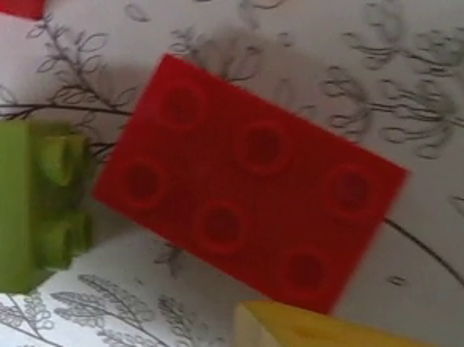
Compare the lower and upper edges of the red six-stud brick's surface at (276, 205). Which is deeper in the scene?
lower
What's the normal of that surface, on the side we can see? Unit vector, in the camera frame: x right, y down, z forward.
(-0.03, 0.09, -0.99)
